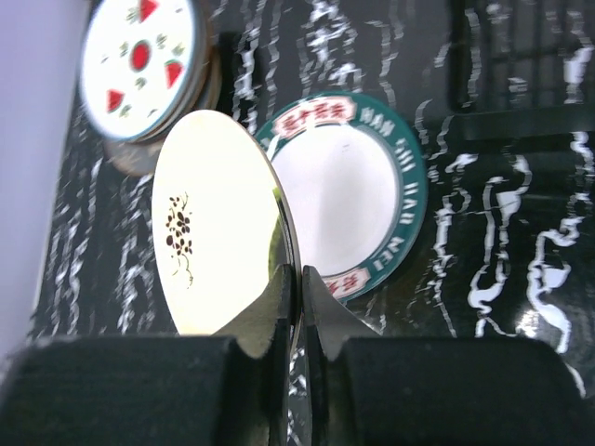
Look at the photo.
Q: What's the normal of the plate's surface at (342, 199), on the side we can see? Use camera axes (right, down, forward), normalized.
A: [-0.52, -0.14, -0.84]
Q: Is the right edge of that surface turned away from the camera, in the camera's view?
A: no
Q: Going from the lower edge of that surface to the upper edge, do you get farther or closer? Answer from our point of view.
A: farther
